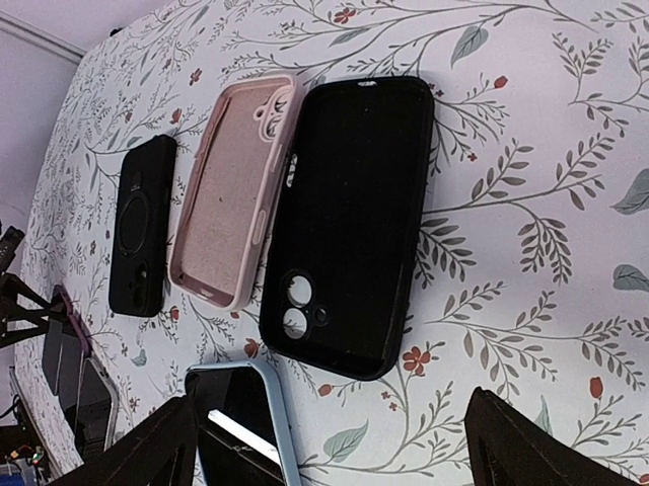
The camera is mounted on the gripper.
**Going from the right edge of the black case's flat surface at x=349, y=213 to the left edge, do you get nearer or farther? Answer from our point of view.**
farther

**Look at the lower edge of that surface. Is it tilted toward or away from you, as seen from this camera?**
toward

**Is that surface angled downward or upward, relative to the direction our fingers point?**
up

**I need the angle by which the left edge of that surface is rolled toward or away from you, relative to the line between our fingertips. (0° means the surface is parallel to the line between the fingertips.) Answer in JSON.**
{"direction": "away", "degrees": 30}

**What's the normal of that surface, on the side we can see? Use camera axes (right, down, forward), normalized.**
x=-0.51, y=-0.15, z=-0.85

